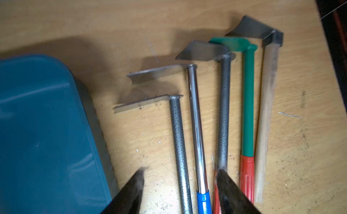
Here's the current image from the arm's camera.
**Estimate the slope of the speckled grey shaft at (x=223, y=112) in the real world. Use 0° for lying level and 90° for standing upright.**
3°

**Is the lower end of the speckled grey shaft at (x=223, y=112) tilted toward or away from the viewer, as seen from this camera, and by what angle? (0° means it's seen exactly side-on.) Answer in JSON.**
{"direction": "away", "degrees": 1}

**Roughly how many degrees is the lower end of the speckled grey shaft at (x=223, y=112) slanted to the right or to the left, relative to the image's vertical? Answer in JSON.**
{"direction": "left", "degrees": 2}

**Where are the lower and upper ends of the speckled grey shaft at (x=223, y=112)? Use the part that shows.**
(x=221, y=171) and (x=226, y=55)

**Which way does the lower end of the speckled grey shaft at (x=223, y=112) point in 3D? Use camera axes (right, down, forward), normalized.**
(-0.05, 1.00, -0.01)

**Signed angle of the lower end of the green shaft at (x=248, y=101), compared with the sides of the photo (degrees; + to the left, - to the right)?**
1

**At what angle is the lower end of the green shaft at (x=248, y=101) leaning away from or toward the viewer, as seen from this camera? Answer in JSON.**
{"direction": "toward", "degrees": 6}

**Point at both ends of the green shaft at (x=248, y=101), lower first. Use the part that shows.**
(x=247, y=156) and (x=249, y=44)

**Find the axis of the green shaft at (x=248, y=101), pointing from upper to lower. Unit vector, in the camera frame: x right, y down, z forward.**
(-0.04, 1.00, -0.03)

